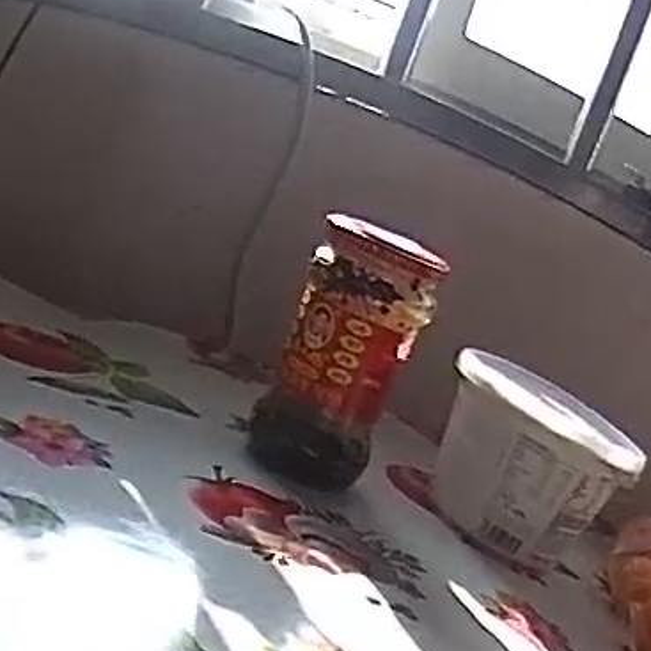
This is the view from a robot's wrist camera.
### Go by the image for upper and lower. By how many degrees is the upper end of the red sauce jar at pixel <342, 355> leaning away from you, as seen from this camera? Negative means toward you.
-12

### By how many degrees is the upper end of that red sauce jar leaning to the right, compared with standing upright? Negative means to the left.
1

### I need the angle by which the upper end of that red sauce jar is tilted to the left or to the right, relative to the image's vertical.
23° right.

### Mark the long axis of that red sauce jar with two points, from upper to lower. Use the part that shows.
<393, 231> and <289, 479>

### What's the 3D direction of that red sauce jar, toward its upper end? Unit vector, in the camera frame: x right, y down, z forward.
x=0.39, y=-0.90, z=-0.18

